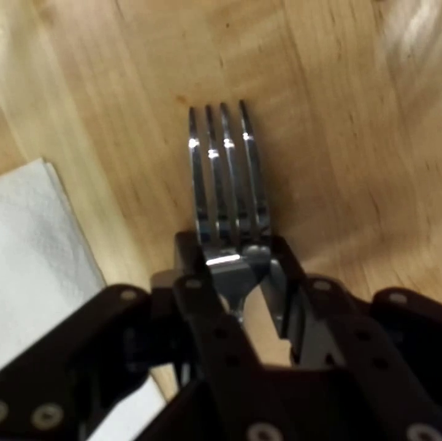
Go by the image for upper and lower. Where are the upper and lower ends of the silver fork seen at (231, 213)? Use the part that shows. (219, 103) and (242, 323)
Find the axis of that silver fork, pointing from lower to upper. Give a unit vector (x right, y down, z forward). x=-0.10, y=-0.99, z=0.08
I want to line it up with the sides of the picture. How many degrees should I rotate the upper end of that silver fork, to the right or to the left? turn it right by 6 degrees
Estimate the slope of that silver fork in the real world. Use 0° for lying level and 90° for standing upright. 19 degrees
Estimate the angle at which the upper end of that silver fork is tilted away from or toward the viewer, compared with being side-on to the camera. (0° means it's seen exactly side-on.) away by 6 degrees
